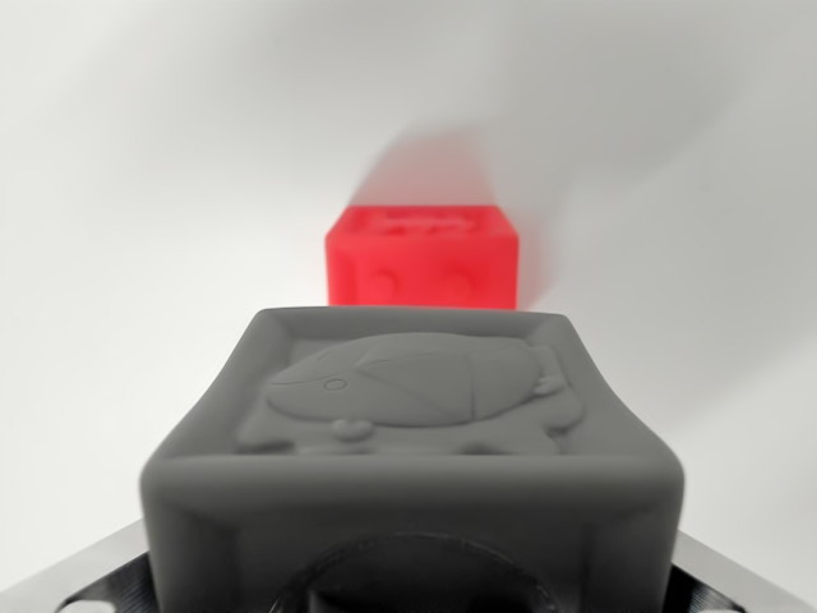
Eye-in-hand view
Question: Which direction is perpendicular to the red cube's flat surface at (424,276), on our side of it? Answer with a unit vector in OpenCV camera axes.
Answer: x=-0.01, y=0.36, z=-0.93

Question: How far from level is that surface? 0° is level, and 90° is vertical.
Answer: 3°.

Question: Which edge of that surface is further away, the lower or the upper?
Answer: Lower.

